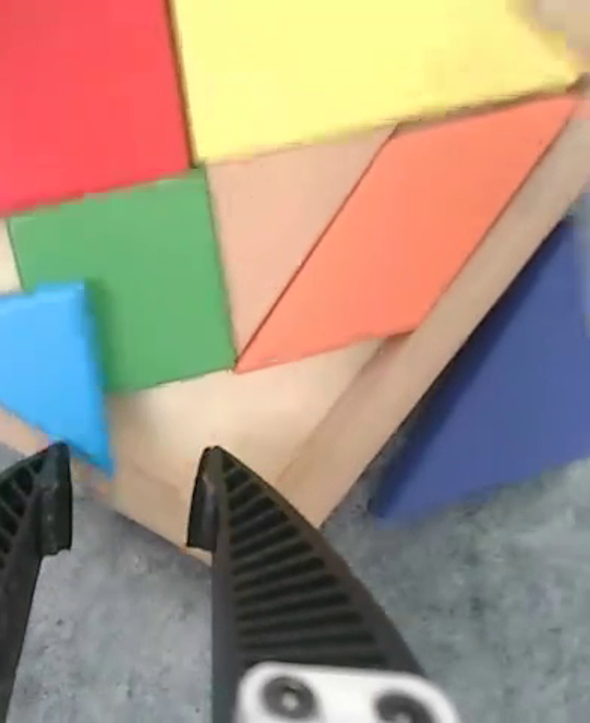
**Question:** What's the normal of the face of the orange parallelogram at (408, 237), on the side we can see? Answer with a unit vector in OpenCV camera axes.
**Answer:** [0.31, 0.22, -0.92]

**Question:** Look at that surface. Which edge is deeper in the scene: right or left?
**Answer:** The right edge

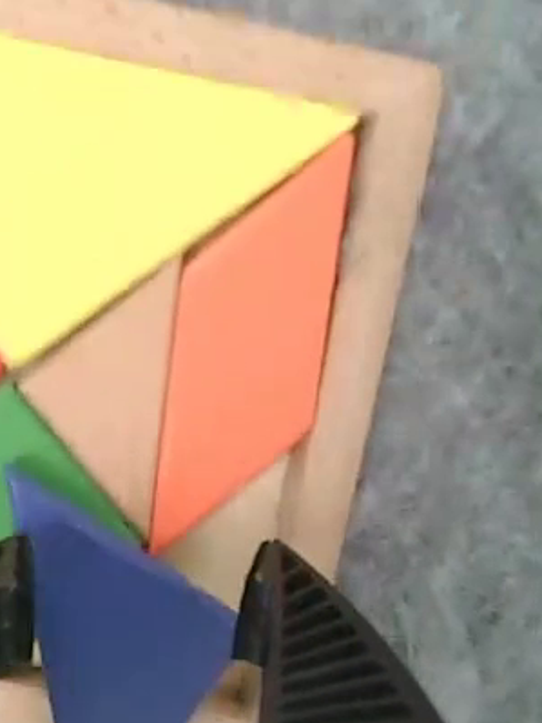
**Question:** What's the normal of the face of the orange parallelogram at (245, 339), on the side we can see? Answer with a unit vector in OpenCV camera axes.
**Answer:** [0.29, -0.01, -0.96]

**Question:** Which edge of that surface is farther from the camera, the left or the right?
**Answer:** The right edge

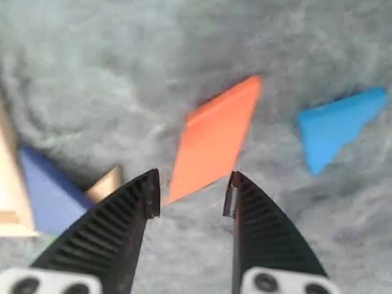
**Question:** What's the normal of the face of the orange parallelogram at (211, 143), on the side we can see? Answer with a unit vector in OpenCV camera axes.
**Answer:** [0.03, 0.63, -0.78]

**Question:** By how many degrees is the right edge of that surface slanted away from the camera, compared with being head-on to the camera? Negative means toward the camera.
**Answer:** 5

